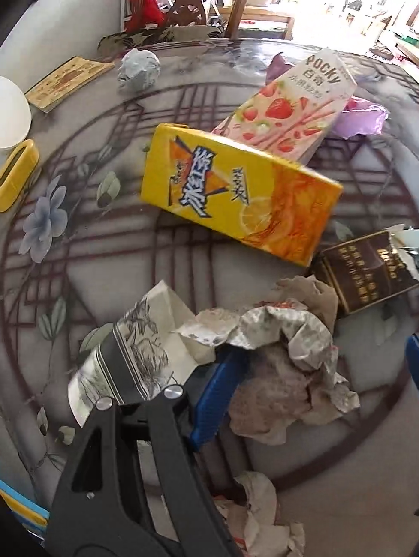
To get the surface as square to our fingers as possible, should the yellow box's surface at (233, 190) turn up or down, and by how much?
turn it up by 9 deg
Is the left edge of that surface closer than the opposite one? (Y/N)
N
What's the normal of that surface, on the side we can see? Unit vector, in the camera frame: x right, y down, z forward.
x=-0.39, y=0.44, z=-0.81
